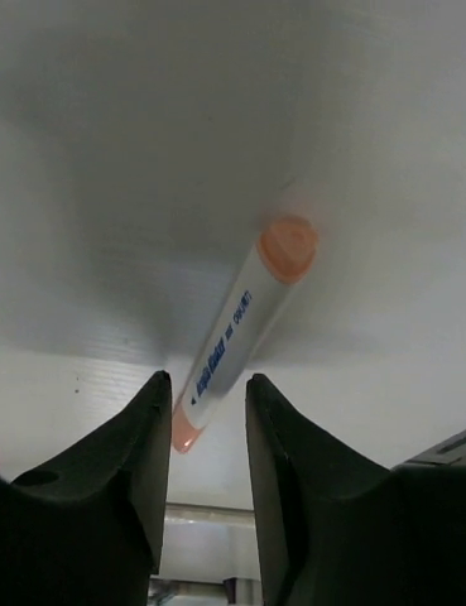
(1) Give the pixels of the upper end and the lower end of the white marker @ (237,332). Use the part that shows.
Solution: (301,218) and (171,447)
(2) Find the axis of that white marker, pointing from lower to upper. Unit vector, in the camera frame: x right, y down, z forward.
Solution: (0.28, -0.55, -0.79)
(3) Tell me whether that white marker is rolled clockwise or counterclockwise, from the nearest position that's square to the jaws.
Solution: Clockwise
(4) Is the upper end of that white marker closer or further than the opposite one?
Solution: Closer
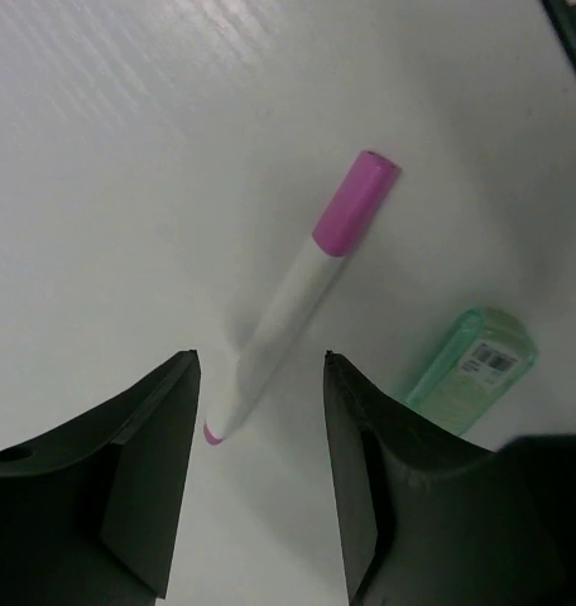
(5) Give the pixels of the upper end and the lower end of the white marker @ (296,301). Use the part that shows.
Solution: (379,156) and (213,445)
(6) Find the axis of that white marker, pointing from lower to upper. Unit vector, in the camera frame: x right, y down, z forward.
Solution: (0.43, -0.75, -0.50)
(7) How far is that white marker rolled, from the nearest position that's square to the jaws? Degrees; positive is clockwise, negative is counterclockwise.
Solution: 26
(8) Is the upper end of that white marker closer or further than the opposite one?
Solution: Closer
